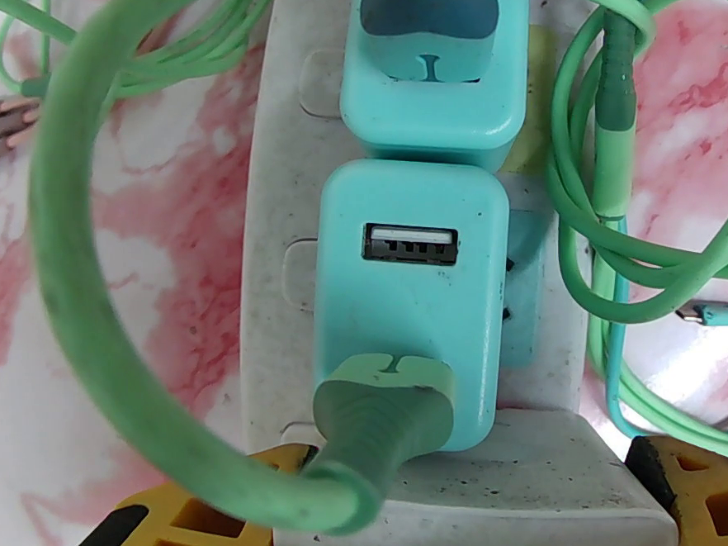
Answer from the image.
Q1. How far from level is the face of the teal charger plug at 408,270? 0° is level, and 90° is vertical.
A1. 3 degrees

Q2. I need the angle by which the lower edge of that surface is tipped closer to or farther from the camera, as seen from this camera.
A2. 2 degrees farther

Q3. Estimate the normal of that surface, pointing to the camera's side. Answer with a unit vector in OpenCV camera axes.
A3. x=-0.19, y=0.05, z=-0.98

